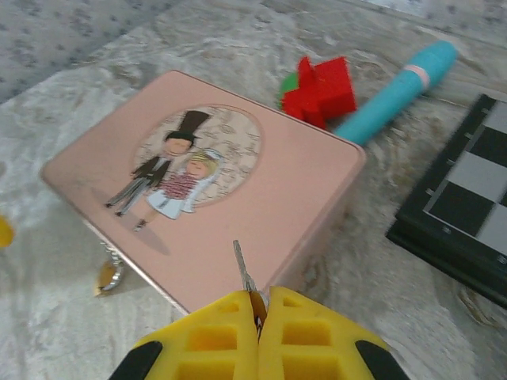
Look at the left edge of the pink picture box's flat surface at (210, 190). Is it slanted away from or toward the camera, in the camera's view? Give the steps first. Normal (right, down, forward): (-0.15, -0.55, -0.82)
Result: Away
